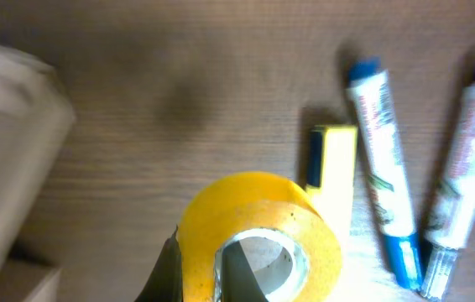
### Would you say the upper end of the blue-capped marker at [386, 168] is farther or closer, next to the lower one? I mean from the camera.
closer

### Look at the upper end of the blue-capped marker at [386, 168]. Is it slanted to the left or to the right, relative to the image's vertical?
to the left

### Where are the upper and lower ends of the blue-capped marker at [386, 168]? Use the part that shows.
[367, 59] and [407, 288]

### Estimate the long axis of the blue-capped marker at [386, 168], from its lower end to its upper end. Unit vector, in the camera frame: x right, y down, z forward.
x=-0.28, y=-0.93, z=-0.25

